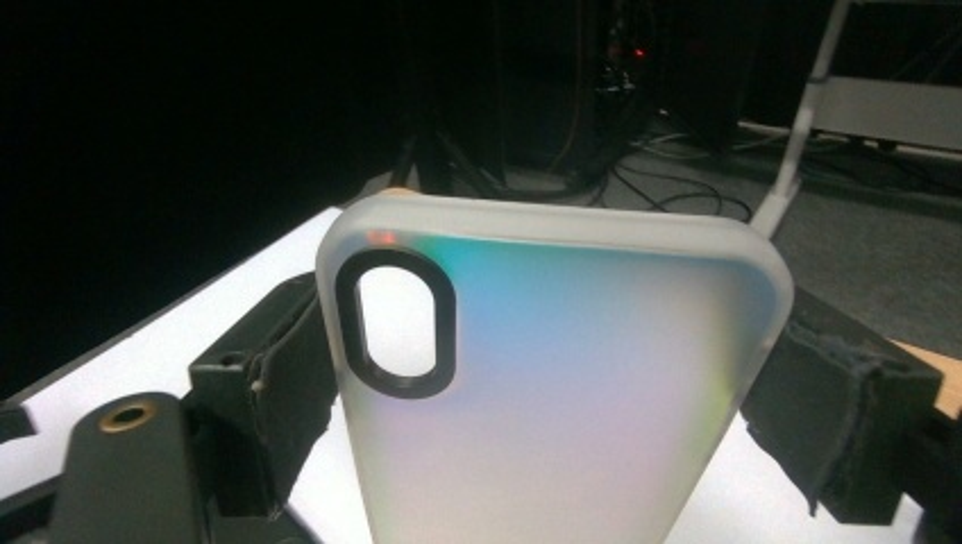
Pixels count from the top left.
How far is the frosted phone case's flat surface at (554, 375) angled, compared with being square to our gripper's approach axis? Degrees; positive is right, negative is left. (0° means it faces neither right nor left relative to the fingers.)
-3
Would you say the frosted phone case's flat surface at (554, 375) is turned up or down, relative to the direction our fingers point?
Down.
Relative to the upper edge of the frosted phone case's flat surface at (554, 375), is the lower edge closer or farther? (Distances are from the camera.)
Farther.
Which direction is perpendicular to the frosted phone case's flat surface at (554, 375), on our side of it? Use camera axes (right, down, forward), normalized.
(-0.05, 0.52, -0.85)
